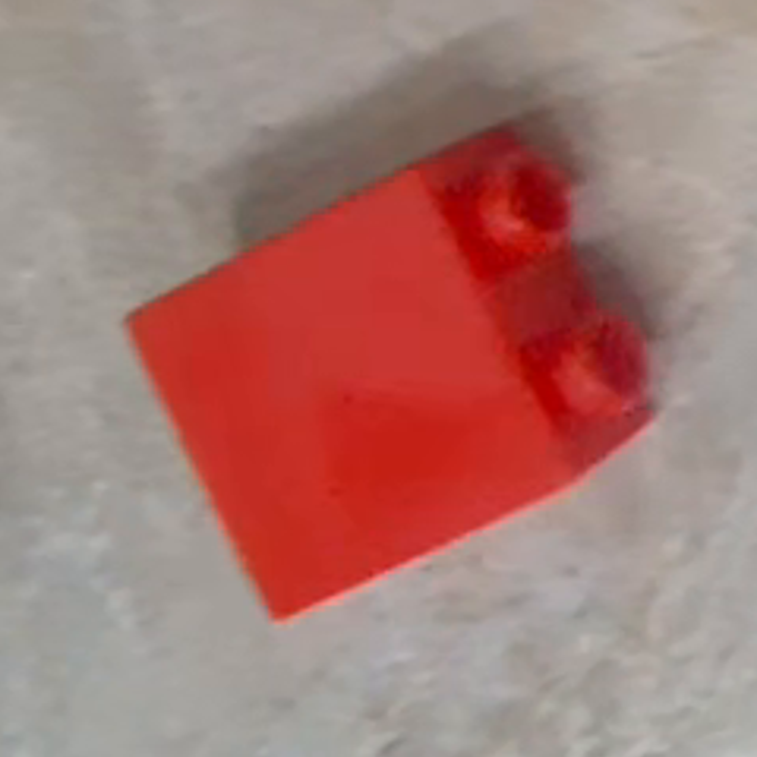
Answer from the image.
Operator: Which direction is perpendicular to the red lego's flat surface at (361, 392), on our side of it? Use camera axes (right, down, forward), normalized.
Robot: [-0.58, 0.33, -0.75]
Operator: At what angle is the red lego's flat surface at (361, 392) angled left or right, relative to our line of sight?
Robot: 38 deg left.
